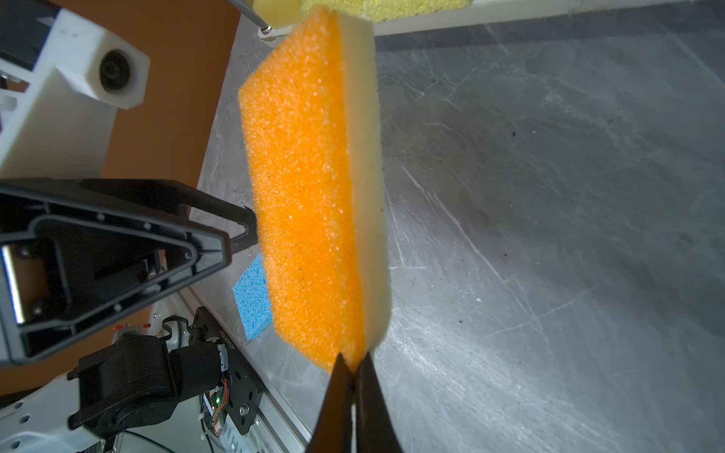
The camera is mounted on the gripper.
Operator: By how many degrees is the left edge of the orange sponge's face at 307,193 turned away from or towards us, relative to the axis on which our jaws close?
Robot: away from us by 49°
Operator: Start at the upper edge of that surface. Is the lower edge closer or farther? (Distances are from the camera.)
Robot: farther
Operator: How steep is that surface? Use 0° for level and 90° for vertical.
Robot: 21°
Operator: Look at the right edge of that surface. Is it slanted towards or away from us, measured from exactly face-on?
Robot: towards us
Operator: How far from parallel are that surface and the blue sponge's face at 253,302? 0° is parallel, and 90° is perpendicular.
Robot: 20°
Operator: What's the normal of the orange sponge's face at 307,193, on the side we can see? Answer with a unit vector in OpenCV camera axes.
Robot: x=-0.73, y=0.18, z=-0.66
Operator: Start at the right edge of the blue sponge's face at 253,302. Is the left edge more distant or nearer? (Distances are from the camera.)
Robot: more distant
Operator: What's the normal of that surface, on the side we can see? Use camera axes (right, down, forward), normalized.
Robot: x=-0.55, y=-0.08, z=-0.83
